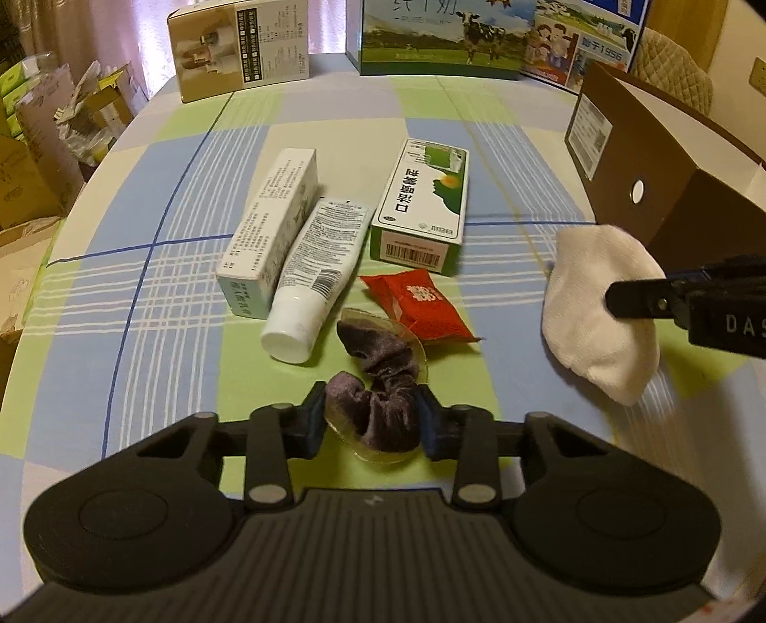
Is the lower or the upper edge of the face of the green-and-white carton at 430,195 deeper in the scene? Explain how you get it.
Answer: Normal (right, down, forward): (0.07, -0.53, -0.84)
Result: the upper edge
